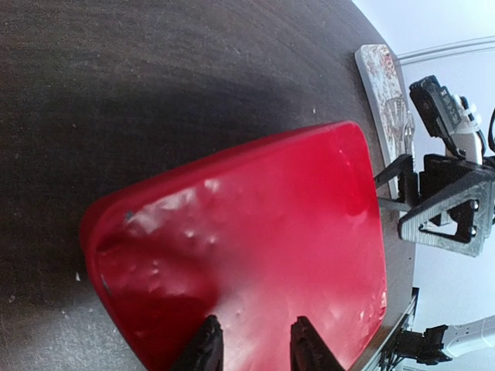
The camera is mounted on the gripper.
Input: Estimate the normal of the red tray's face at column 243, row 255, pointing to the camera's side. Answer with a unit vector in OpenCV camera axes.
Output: x=0.63, y=-0.05, z=-0.77
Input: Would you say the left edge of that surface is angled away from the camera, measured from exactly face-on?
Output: no
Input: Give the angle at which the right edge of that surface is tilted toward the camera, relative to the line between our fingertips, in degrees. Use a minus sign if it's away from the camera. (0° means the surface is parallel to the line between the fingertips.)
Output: -41
